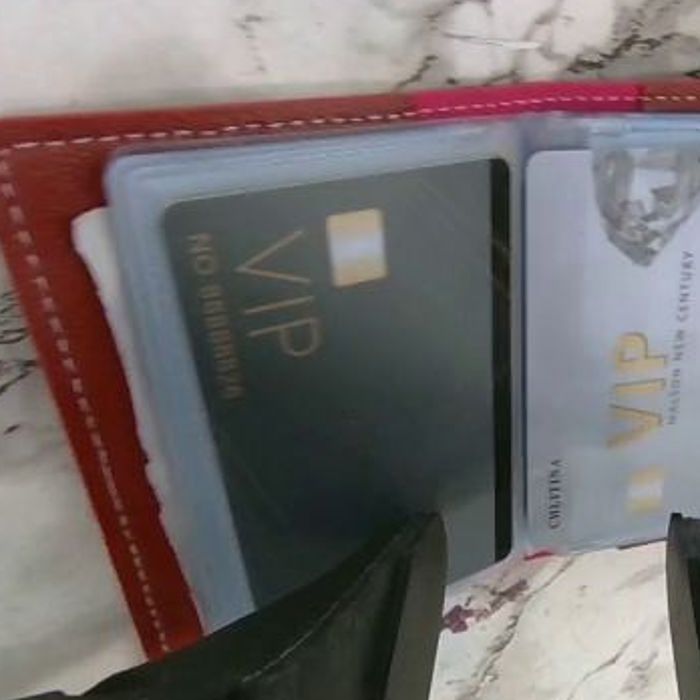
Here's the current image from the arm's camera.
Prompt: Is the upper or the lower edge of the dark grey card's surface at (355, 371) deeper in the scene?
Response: the lower edge

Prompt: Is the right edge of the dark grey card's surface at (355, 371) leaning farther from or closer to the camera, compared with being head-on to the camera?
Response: farther from the camera

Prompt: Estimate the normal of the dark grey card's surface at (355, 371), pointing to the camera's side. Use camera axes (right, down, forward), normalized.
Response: x=0.39, y=0.34, z=-0.86

